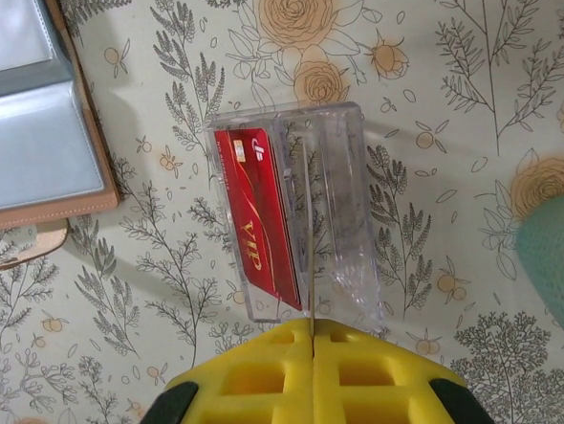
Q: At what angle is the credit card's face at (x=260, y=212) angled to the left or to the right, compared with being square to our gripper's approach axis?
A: To the left by 46°.
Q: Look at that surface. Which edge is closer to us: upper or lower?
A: The upper edge.
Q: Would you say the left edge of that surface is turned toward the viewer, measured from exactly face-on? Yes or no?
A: No.
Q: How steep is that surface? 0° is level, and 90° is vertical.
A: 43°.
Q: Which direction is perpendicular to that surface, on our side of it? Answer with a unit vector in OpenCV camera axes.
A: [-0.75, 0.34, -0.57]
